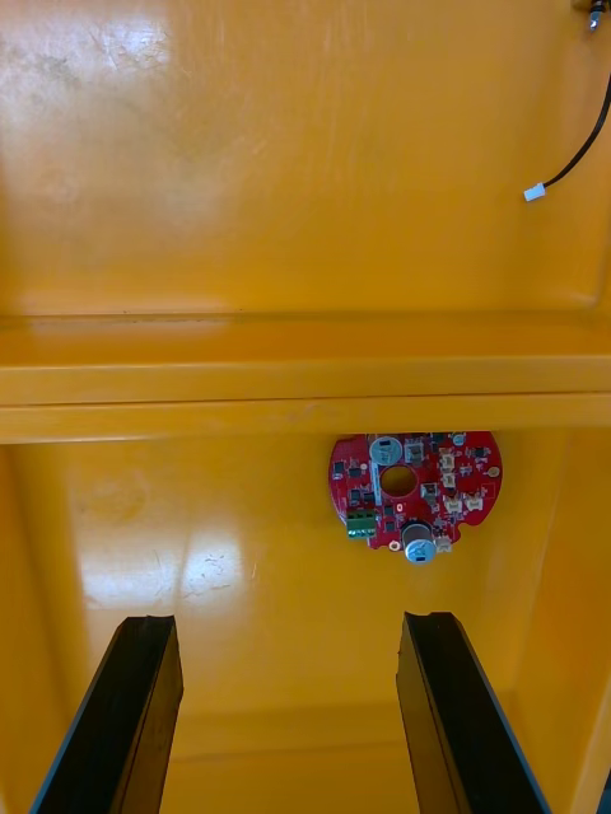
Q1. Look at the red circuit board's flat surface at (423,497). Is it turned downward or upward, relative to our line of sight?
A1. Downward

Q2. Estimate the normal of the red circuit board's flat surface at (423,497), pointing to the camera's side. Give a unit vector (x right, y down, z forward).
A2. [-0.09, 0.23, -0.97]

